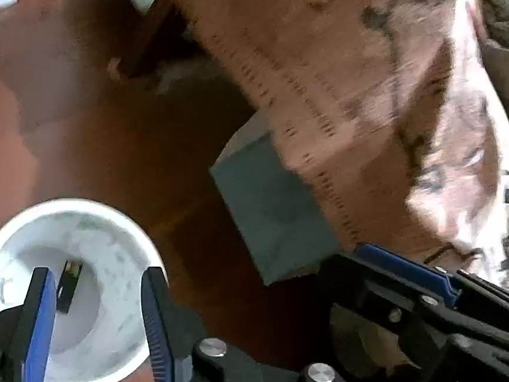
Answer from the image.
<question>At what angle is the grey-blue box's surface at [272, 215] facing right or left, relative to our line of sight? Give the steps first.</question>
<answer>Normal (right, down, forward): x=-0.59, y=0.35, z=-0.73
Result: 37 deg left</answer>
